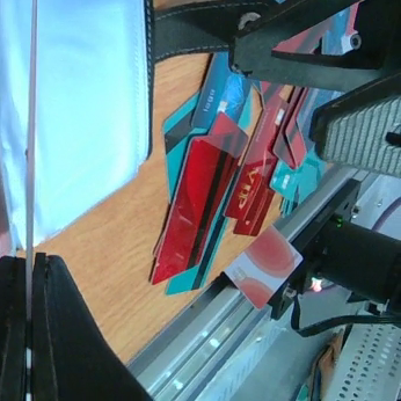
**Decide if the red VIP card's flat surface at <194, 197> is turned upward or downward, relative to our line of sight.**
down

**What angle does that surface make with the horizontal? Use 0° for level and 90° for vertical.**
2 degrees

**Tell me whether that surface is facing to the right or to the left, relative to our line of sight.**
right

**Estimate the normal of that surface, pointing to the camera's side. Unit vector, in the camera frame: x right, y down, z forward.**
[0.85, 0.37, -0.38]

